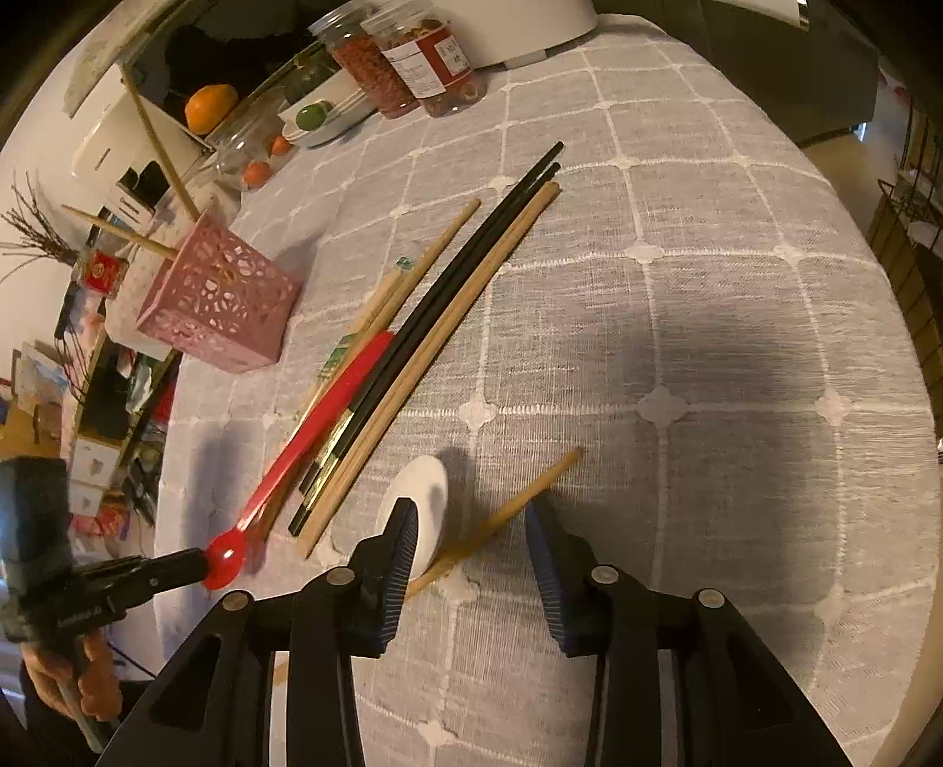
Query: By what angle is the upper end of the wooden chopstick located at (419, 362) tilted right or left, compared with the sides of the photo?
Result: Right by 35 deg.
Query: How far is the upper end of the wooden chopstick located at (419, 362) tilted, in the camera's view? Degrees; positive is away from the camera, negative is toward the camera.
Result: 2
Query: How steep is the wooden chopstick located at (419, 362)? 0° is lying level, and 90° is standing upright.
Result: 0 deg.
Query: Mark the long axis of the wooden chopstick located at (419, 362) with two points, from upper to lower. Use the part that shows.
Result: (556, 183) and (299, 553)
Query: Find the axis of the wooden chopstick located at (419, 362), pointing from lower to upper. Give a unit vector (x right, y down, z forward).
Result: (0.57, -0.82, 0.06)
